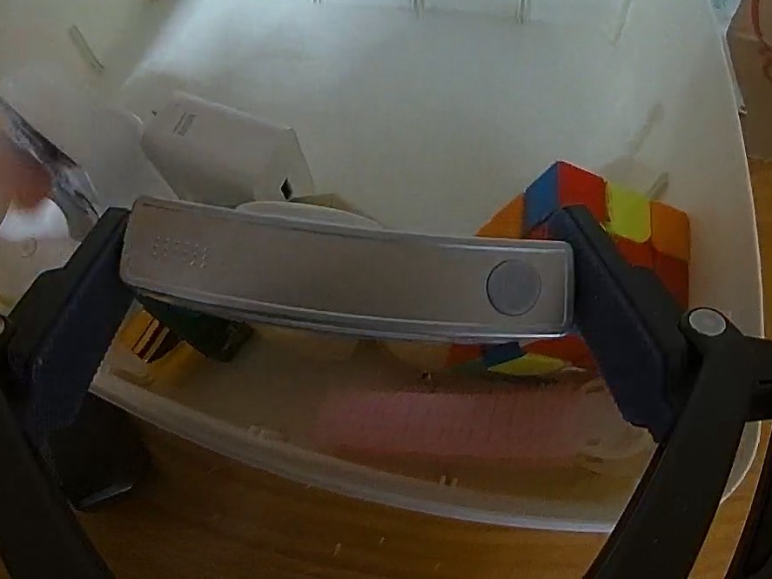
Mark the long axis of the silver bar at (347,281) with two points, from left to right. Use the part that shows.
(124,236) and (575,300)
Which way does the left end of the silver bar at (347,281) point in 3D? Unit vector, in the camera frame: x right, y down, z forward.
[-0.99, -0.13, -0.06]
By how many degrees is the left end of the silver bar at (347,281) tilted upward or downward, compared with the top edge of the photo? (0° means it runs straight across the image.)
Up by 8°.
